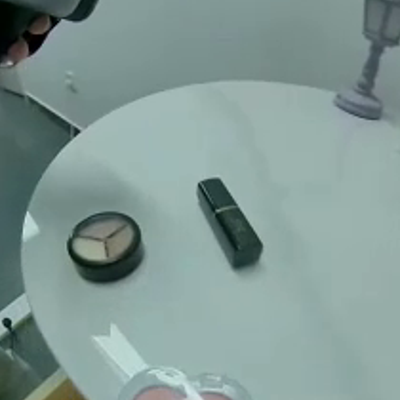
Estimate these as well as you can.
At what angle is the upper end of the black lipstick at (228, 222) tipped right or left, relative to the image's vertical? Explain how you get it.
Ends: upper (203, 179); lower (252, 265)
Result: Left by 30 deg
